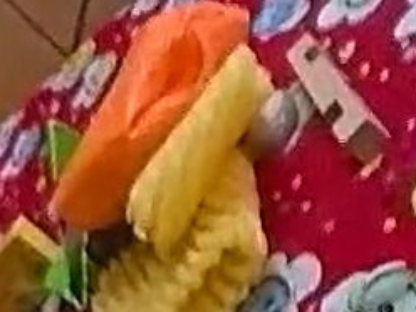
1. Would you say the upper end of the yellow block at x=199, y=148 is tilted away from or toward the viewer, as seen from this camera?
away from the viewer
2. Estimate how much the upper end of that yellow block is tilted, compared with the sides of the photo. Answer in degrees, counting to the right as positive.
32
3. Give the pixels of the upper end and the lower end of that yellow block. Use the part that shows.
x=259, y=56 and x=142, y=241
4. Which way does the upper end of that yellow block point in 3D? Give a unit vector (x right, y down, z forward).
[0.53, -0.78, 0.32]
